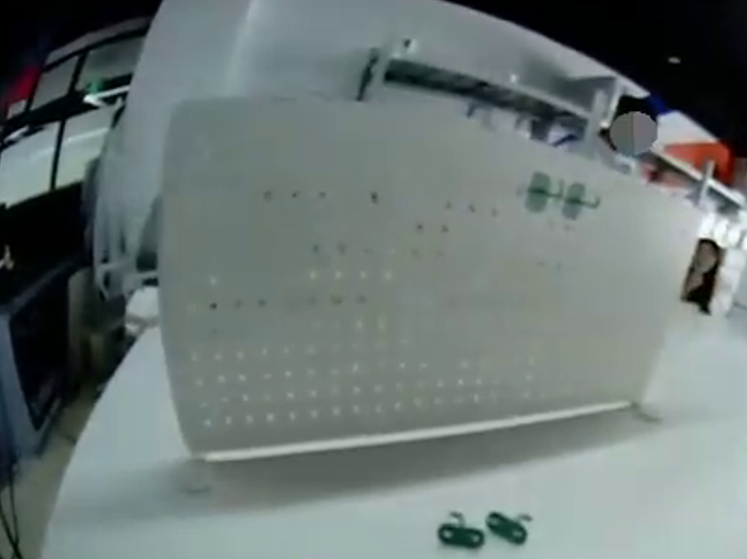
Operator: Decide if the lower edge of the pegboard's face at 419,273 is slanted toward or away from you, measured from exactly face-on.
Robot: away from me
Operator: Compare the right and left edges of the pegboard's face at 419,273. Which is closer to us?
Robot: the left edge
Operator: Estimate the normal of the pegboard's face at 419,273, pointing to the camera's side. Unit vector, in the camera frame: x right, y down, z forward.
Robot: (0.18, 0.25, -0.95)
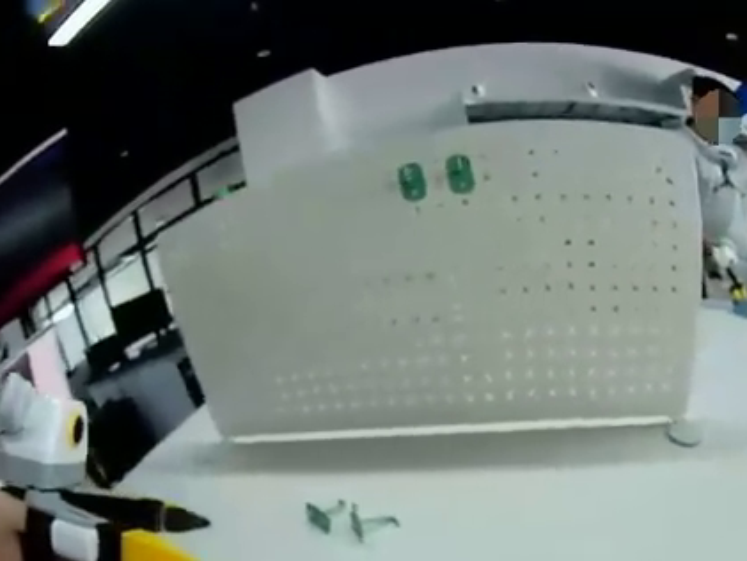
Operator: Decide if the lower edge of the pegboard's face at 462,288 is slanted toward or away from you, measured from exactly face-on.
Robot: away from me
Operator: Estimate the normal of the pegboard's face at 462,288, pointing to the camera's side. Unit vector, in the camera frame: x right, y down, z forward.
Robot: (-0.29, 0.16, -0.94)
